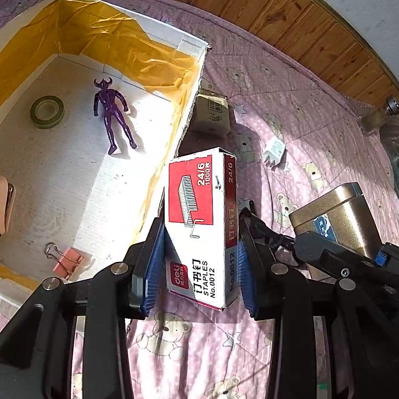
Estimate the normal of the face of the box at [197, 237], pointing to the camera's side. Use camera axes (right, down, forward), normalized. x=-0.62, y=0.05, z=-0.78
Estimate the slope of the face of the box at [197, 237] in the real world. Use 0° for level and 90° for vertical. 66°
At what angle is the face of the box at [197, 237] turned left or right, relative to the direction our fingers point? 41° left
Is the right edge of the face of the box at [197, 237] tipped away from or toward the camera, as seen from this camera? Toward
